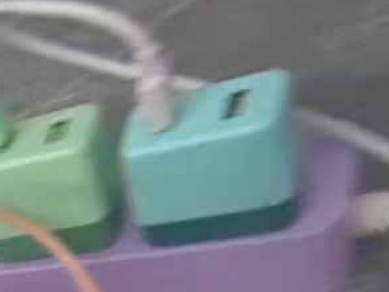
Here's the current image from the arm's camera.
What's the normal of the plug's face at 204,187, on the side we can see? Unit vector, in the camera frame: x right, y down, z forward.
(-0.08, 0.67, -0.73)
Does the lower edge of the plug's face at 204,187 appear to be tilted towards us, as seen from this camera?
No
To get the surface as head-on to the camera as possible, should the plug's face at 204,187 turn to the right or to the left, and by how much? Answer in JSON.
{"turn": "right", "degrees": 7}
